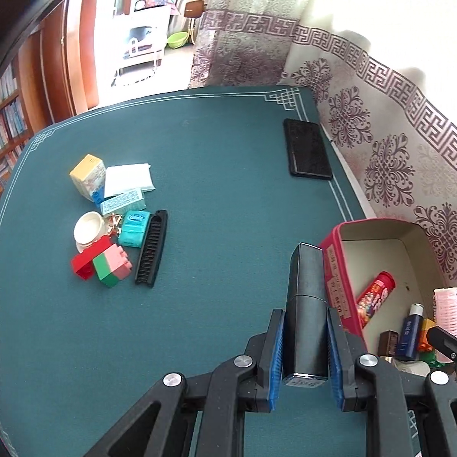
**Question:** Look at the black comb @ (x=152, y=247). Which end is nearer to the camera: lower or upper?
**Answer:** Lower.

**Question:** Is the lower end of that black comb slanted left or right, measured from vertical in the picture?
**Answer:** Left.

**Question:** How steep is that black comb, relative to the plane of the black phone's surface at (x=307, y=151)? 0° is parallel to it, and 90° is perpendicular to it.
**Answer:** 2°.

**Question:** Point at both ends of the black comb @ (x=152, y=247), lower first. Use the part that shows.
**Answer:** (x=145, y=286) and (x=162, y=208)

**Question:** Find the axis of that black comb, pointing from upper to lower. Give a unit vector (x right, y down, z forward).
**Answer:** (-0.09, 0.86, -0.51)

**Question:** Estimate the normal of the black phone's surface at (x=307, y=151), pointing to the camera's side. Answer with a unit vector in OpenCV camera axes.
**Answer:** (0.03, -0.48, -0.88)

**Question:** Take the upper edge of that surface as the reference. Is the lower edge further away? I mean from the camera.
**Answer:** No.

